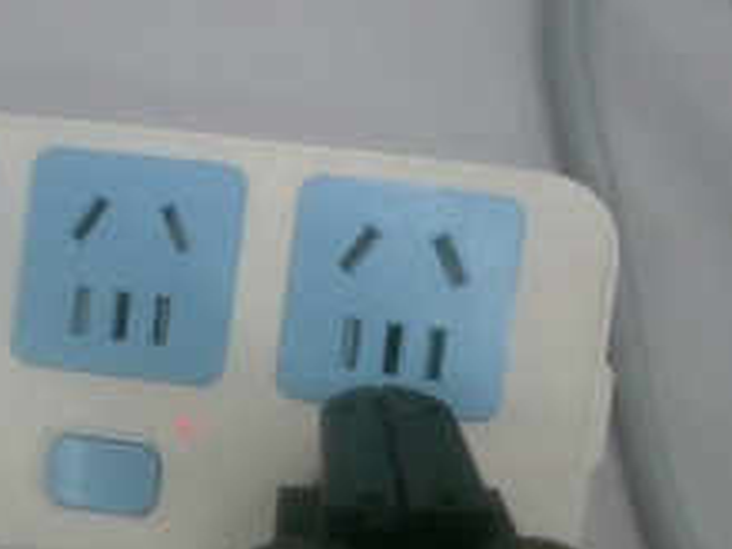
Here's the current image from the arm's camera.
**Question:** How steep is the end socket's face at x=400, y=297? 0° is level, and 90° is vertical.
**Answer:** 1°.

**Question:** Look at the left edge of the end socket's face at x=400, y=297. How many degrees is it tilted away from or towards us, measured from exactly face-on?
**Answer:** Towards by 4°.

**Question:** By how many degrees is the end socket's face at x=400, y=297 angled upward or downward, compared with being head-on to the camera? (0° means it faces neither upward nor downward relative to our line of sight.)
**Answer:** Up by 8°.

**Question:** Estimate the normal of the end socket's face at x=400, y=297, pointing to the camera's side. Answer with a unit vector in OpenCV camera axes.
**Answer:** x=0.02, y=-0.16, z=-0.99

